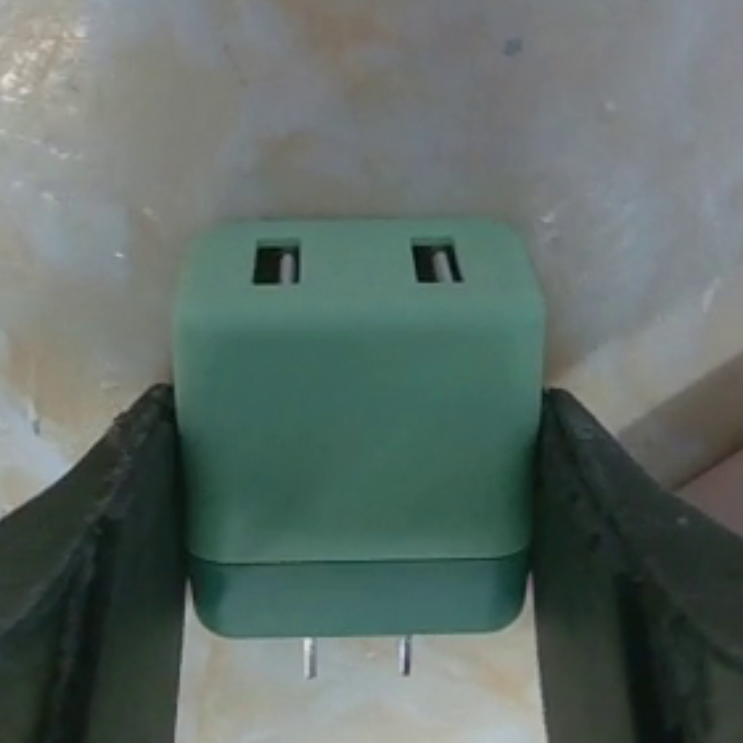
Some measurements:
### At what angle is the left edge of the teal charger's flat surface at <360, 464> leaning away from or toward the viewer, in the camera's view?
2 degrees toward the viewer

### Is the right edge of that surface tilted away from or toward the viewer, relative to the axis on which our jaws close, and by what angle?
2 degrees away from the viewer

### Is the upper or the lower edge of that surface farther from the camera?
the lower edge

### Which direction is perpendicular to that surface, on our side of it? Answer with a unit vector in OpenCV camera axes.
x=0.04, y=0.38, z=-0.93

